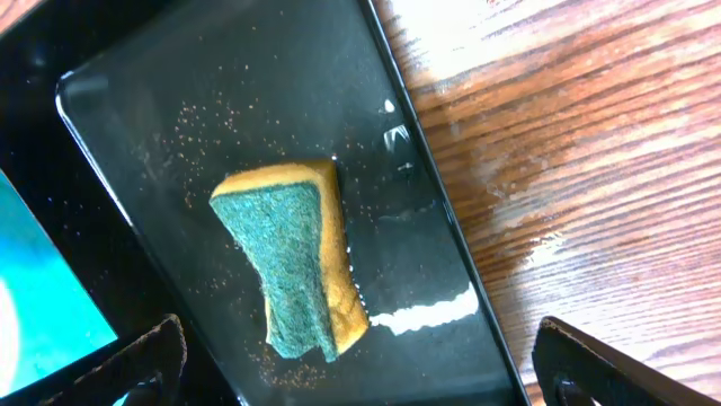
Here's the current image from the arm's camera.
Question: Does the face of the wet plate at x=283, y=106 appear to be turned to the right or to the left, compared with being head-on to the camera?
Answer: left

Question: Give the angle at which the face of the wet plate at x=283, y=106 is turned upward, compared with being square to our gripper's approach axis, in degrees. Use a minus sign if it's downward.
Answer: 4

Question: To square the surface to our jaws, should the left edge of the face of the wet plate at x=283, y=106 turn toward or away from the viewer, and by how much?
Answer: turn it 12 deg toward the viewer

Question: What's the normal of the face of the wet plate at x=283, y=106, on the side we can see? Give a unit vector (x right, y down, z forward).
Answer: [-0.21, 0.34, -0.92]

